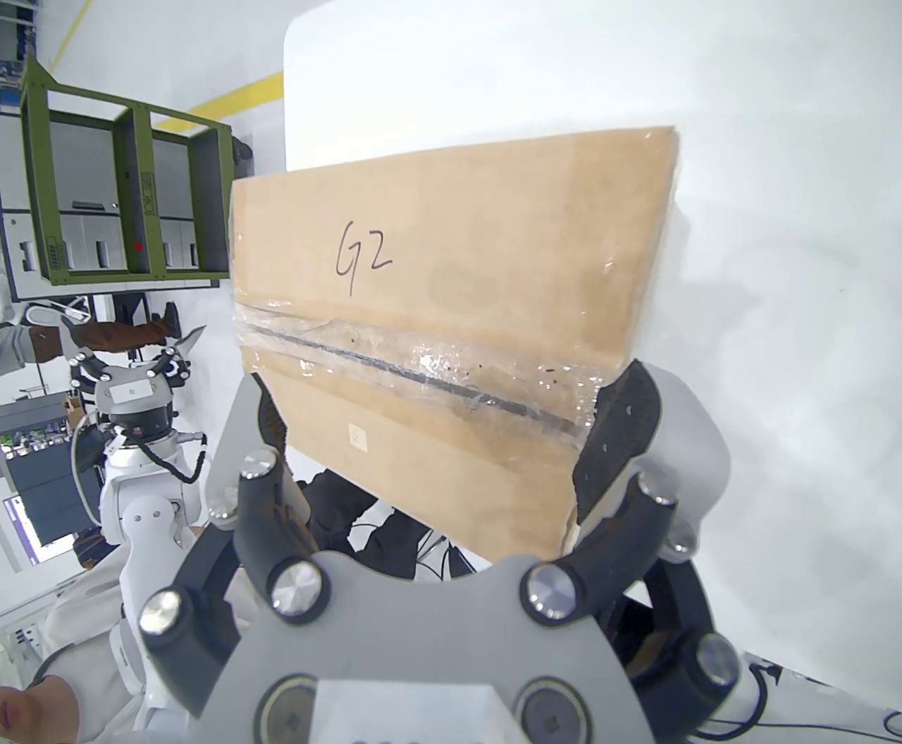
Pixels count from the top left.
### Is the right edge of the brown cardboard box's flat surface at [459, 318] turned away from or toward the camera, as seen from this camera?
Toward the camera.

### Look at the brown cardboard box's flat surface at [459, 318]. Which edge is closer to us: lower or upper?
The upper edge.

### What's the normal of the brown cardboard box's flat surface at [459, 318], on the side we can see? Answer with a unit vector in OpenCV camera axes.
[-0.53, 0.29, -0.79]

